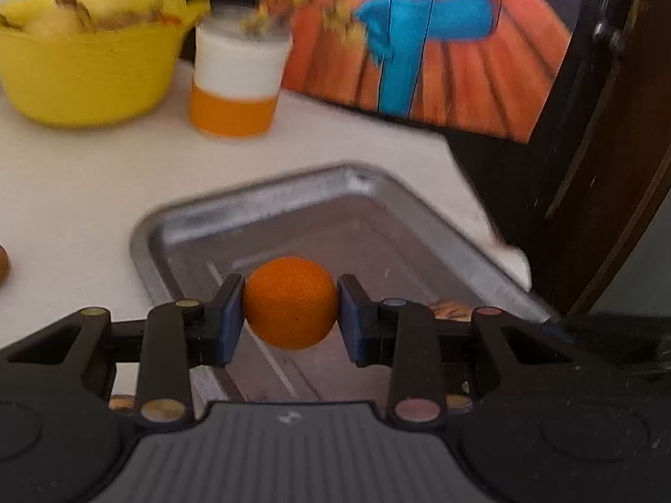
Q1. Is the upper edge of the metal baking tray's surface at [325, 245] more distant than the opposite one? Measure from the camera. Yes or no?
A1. Yes.

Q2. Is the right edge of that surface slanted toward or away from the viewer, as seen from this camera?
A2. Away.

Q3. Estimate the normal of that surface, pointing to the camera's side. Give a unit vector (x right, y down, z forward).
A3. [0.21, -0.71, -0.67]

